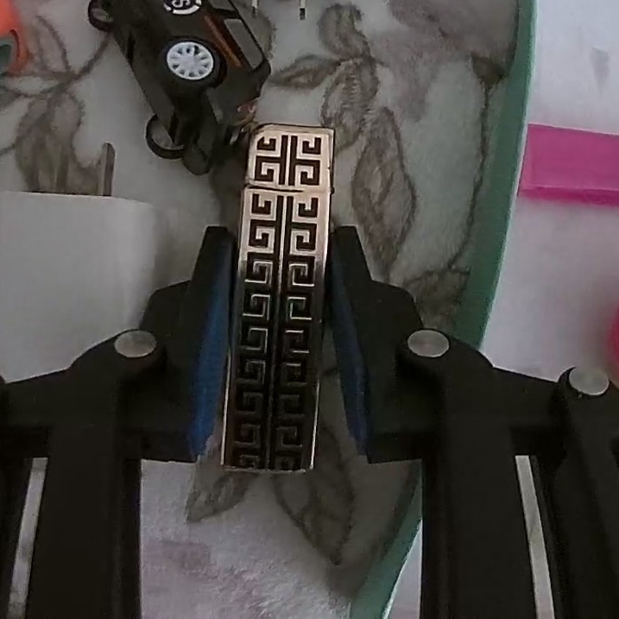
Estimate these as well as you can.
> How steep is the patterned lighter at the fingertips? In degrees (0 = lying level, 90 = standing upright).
1°
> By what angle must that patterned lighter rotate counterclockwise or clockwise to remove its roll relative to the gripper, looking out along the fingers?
turn it CCW by 7°
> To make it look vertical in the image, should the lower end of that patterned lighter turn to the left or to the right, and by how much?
turn it right by 6°
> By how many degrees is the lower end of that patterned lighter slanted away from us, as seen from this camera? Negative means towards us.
0
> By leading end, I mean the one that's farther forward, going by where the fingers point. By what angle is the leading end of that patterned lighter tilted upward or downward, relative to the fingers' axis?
up by 54°
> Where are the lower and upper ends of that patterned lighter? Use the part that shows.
(262, 471) and (298, 125)
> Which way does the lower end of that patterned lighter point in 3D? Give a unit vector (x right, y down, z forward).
[-0.09, 1.00, 0.01]
